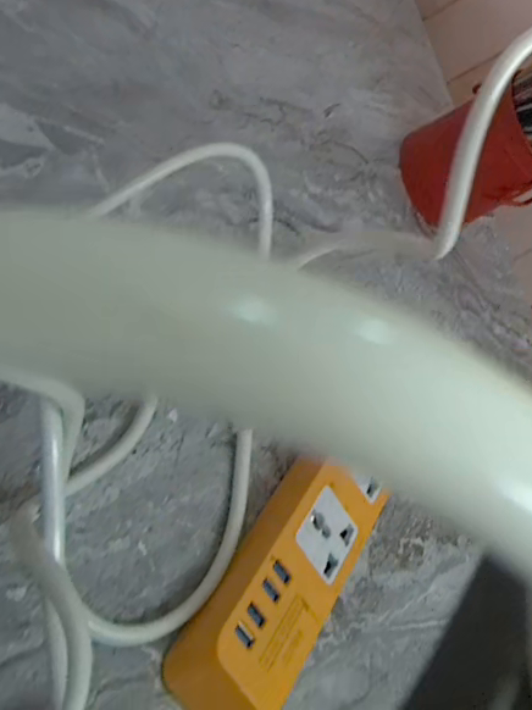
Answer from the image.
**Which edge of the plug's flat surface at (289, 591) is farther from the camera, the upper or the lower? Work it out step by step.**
Normal (right, down, forward): (0.68, -0.30, -0.67)
Result: Upper

